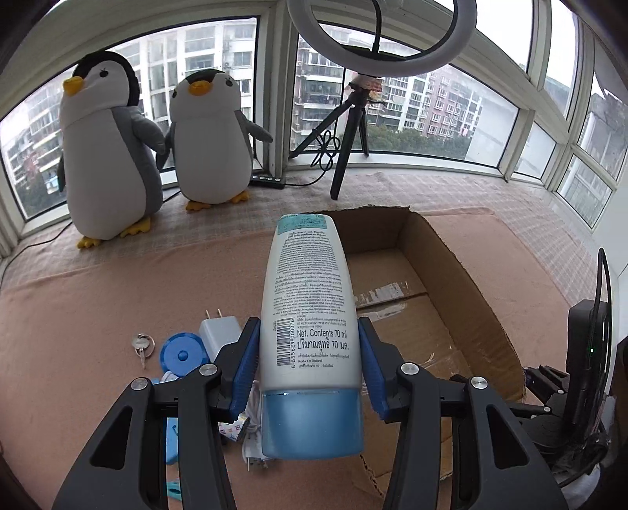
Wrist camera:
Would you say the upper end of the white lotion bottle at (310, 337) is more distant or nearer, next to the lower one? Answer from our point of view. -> more distant
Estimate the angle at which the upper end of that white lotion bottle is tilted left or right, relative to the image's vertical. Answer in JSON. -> {"direction": "left", "degrees": 2}
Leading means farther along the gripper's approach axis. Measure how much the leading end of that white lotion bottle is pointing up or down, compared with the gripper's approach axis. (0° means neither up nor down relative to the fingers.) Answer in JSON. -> {"direction": "up", "degrees": 39}
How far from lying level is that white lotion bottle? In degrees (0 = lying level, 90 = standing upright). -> 8°
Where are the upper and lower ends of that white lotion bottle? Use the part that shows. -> (306, 214) and (314, 458)
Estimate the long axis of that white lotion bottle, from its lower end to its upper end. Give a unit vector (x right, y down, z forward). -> (-0.04, -0.80, 0.60)
